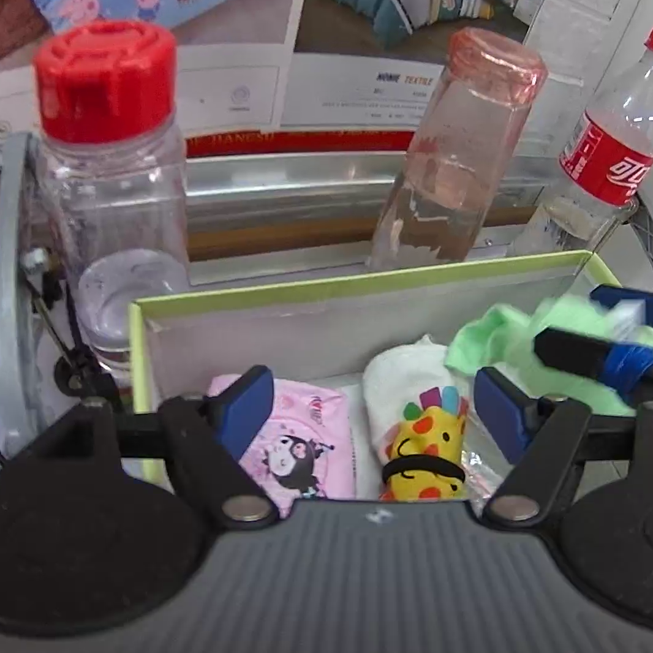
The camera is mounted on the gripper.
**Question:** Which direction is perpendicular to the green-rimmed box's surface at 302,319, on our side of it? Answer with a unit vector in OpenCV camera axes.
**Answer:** [0.32, 0.72, -0.61]

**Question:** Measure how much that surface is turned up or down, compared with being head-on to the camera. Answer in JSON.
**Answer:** {"direction": "down", "degrees": 48}

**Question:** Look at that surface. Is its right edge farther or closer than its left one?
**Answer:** farther

